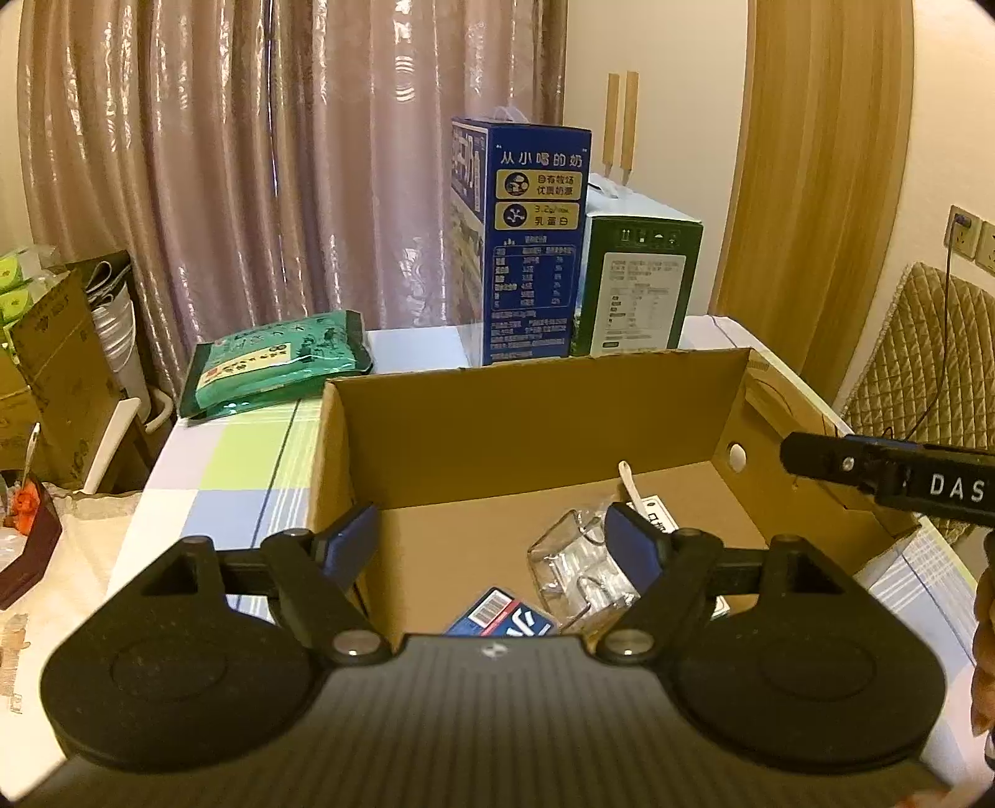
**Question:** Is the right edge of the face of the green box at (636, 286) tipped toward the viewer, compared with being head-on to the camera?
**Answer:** no

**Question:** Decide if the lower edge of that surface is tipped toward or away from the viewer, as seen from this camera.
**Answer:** away from the viewer

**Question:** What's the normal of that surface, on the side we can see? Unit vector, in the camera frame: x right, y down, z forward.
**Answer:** [0.19, 0.59, -0.78]

